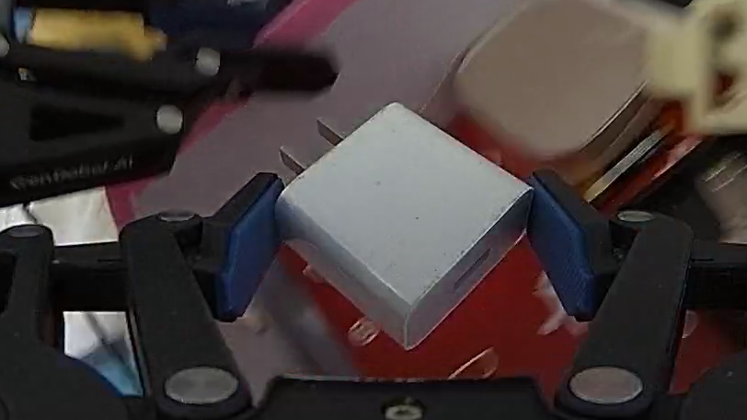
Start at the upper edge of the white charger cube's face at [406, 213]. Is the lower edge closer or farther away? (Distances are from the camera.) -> closer
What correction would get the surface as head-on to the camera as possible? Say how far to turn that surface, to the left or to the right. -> turn it 3 deg to the right
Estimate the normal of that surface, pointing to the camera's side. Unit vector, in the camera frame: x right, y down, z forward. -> [-0.08, -0.50, -0.86]
